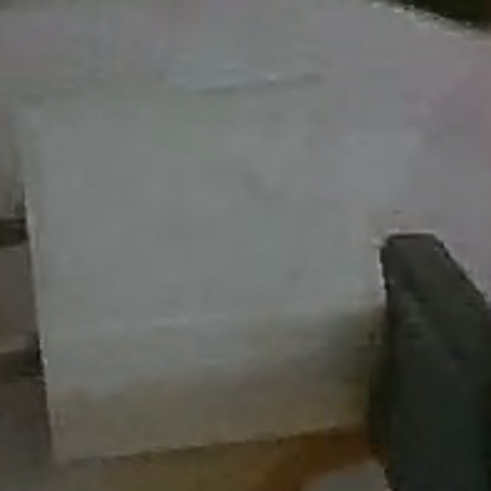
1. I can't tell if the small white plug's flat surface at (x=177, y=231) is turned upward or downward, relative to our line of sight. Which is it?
up
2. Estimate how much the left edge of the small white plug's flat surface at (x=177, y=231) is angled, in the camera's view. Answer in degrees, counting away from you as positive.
7
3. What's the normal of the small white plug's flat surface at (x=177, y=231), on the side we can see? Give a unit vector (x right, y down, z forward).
(-0.07, -0.59, -0.80)
